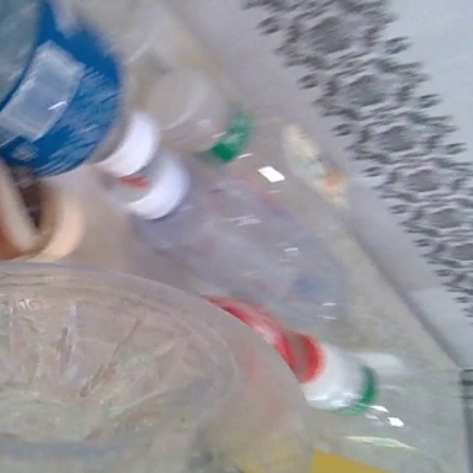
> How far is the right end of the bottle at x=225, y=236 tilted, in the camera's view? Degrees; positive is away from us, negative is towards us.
61
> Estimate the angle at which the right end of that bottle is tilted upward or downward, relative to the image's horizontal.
down by 35°
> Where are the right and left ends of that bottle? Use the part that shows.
x=340, y=317 and x=122, y=164
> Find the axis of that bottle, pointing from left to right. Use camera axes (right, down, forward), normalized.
(0.42, 0.32, 0.85)
